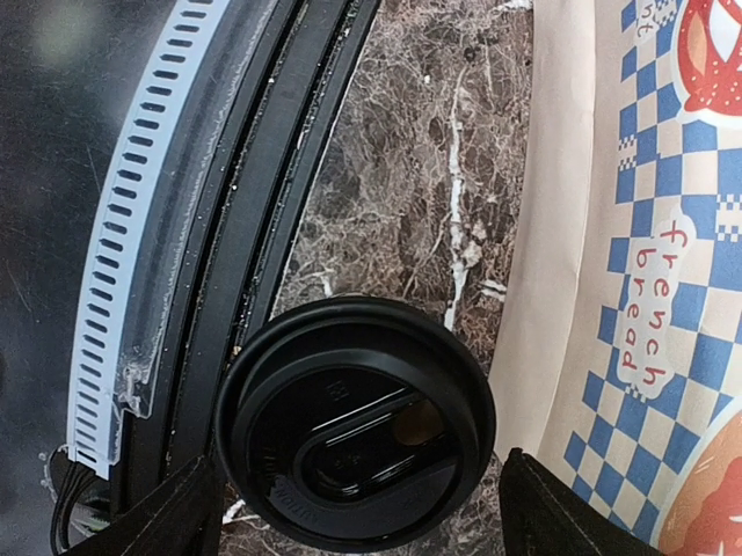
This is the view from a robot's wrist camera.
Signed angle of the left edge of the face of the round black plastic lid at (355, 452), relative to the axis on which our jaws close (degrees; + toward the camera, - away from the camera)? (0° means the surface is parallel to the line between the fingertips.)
4
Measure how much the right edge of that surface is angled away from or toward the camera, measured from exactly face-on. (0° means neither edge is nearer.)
away from the camera by 3°
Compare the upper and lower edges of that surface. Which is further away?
the lower edge
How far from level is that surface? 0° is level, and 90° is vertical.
2°
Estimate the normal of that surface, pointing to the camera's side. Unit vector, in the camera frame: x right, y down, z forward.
(0.08, 0.13, -0.99)
